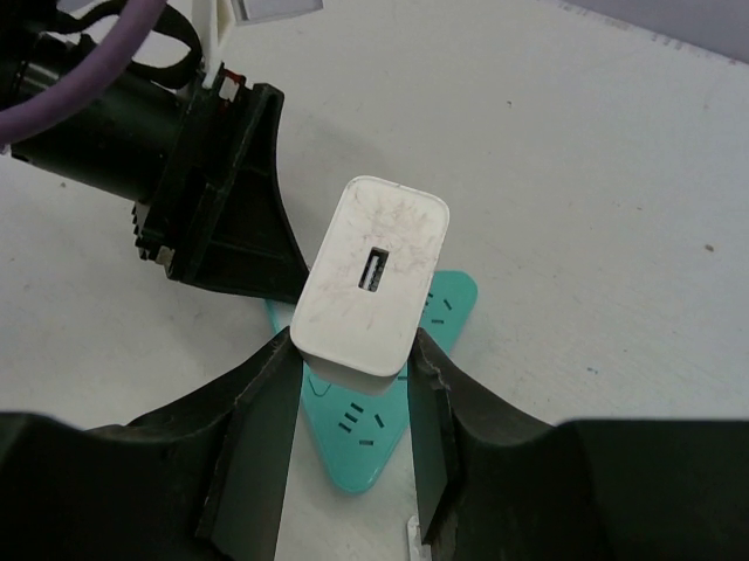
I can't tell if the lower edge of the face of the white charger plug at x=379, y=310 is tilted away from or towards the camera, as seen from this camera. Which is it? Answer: towards
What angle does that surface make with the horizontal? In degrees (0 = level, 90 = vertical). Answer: 14 deg
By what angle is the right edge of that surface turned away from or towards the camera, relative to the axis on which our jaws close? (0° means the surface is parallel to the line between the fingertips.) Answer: 2 deg away
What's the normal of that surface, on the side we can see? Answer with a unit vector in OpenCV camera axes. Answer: x=0.03, y=-0.31, z=-0.95
